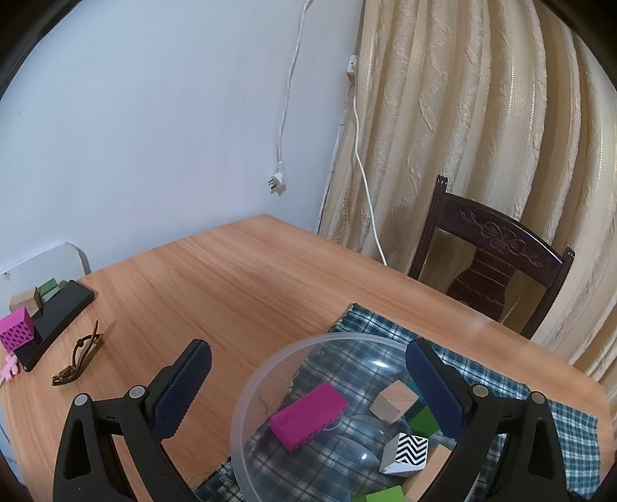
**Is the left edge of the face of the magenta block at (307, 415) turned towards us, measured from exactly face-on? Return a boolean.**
true

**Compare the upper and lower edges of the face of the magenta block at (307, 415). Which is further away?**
the upper edge

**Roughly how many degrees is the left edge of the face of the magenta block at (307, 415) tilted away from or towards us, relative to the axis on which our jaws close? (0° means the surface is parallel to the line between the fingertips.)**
9 deg towards us

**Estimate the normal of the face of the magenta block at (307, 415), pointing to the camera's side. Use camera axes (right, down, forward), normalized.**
(0.17, -0.86, -0.49)

